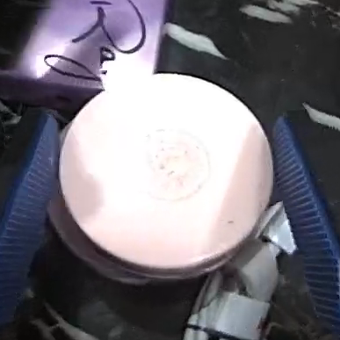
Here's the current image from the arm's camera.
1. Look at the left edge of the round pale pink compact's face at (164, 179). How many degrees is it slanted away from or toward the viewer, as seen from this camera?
Toward by 1 degree.
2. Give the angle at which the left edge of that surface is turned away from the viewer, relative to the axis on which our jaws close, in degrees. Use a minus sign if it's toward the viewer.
-1
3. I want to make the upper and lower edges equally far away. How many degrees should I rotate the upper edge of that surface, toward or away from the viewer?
Turn it toward the viewer by 19 degrees.
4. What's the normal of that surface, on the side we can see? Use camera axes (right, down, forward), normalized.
[0.03, -0.34, -0.94]
